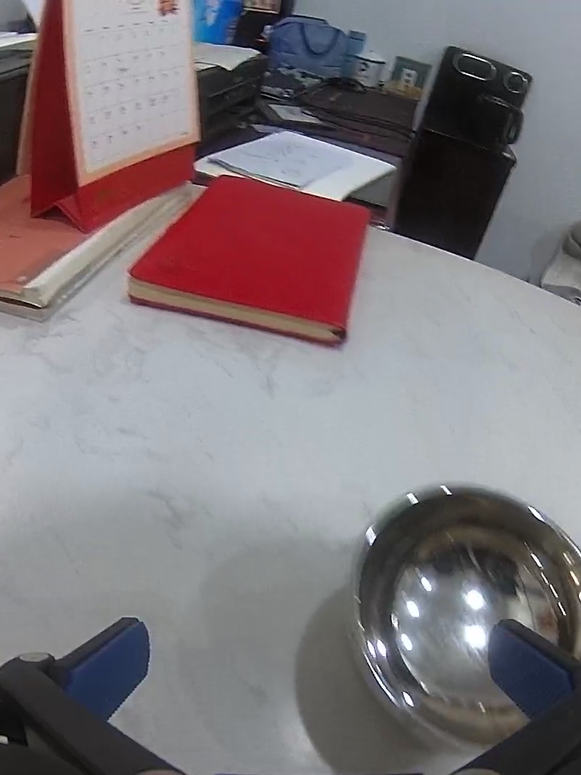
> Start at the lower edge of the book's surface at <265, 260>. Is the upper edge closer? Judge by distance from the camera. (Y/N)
N
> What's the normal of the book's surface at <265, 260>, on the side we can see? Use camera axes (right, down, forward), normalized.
x=0.20, y=-0.72, z=-0.67
